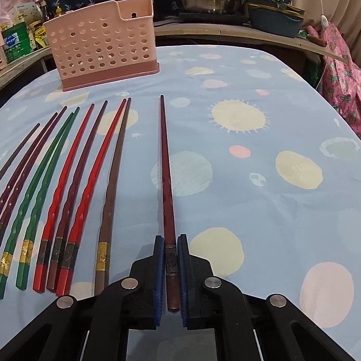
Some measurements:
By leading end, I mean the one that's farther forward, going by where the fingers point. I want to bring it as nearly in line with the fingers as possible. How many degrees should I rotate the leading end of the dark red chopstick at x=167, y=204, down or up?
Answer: Turn it 35° down
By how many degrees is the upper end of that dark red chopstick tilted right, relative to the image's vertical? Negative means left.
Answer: -4
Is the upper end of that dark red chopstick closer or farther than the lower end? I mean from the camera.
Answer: Farther
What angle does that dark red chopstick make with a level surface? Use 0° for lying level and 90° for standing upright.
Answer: 2°
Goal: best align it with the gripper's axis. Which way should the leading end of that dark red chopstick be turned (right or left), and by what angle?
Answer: Turn it 4° right
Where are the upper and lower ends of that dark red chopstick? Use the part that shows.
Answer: x=161, y=95 and x=174, y=312
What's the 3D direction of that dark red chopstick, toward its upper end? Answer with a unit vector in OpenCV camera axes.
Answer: x=-0.09, y=-0.73, z=0.67
